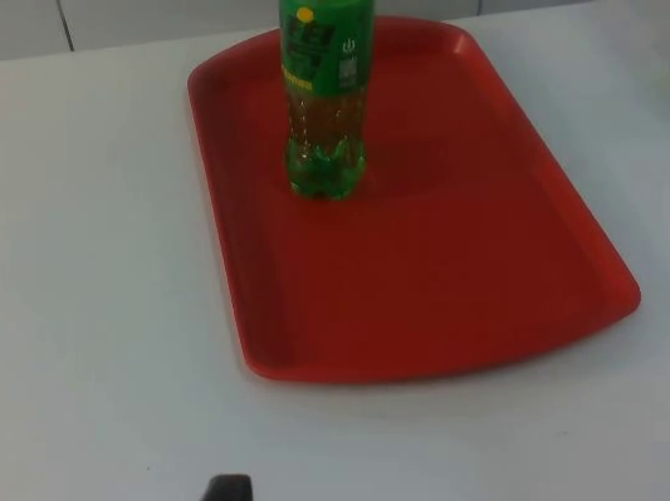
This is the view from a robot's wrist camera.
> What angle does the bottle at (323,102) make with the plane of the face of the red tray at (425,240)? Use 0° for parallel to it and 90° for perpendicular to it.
84°.
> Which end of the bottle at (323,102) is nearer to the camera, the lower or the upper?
Upper.
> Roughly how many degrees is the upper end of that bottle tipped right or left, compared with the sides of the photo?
1° right.
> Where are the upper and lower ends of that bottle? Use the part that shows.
(325,0) and (322,197)
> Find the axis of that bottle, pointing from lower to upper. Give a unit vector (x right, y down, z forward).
x=0.02, y=-0.62, z=-0.78
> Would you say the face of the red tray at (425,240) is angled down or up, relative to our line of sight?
Up.
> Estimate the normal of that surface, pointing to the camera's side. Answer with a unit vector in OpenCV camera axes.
x=0.02, y=-0.70, z=-0.72
